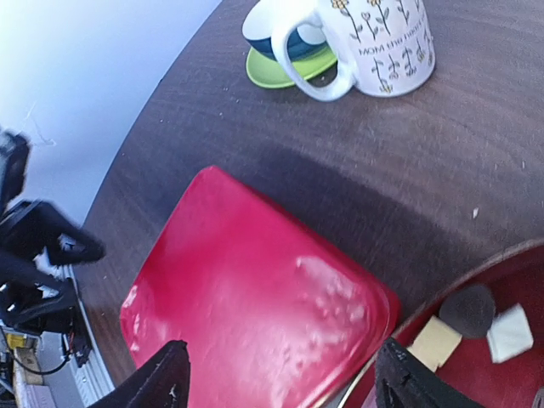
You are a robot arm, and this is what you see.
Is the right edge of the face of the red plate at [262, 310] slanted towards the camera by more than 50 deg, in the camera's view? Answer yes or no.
no
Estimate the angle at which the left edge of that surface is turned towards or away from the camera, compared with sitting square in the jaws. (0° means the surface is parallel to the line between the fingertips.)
away from the camera by 32 deg
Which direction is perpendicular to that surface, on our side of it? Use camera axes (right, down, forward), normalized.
(-0.56, -0.32, -0.76)
